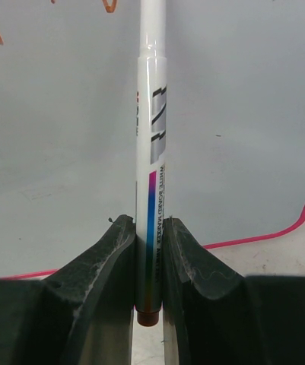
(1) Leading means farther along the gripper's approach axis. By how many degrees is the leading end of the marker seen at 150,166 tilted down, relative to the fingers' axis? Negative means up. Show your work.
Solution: Ends: upper 153,0; lower 147,325
Axis, lower to upper (right, down, forward): x=0.02, y=-0.99, z=-0.16
Fingers: x=0.00, y=-0.77, z=0.64
Result: -49
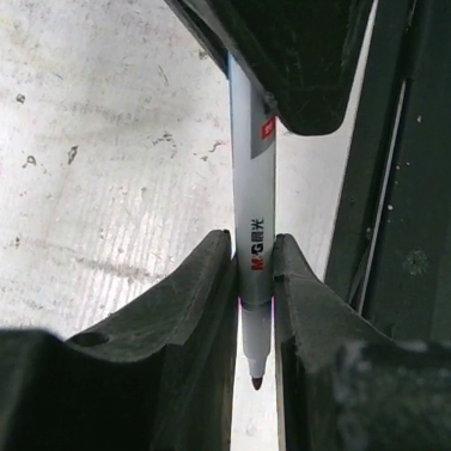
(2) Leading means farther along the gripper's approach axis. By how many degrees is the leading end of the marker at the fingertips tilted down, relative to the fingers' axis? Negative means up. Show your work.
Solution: Ends: upper 251,53; lower 257,389
Axis, lower to upper (right, down, forward): x=-0.04, y=-0.88, z=-0.48
Fingers: x=0.06, y=-0.82, z=0.57
Result: -64
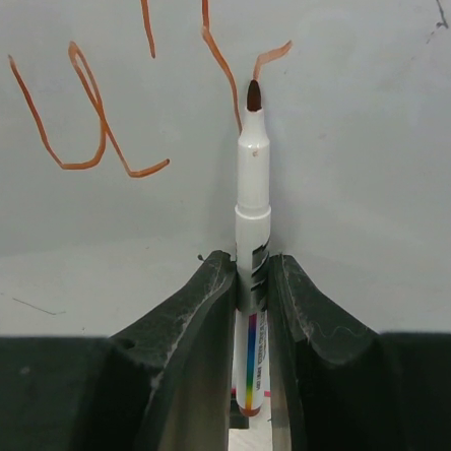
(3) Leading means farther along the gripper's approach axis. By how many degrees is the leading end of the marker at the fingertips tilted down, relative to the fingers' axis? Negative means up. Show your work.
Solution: Ends: upper 254,80; lower 249,415
Axis, lower to upper (right, down, forward): x=-0.02, y=-0.82, z=-0.57
Fingers: x=0.05, y=-0.79, z=0.61
Result: -72
